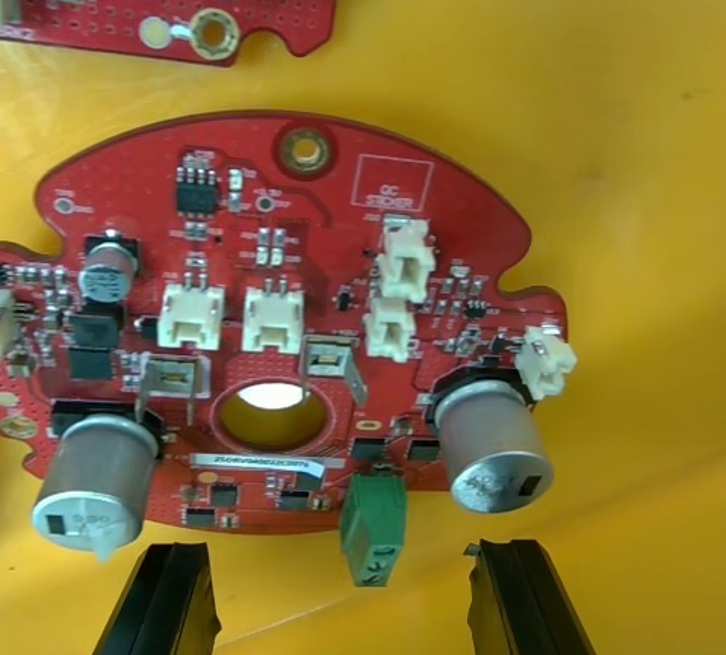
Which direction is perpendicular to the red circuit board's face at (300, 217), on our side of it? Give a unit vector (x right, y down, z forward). x=0.11, y=0.66, z=-0.74
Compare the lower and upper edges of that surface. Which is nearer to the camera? upper
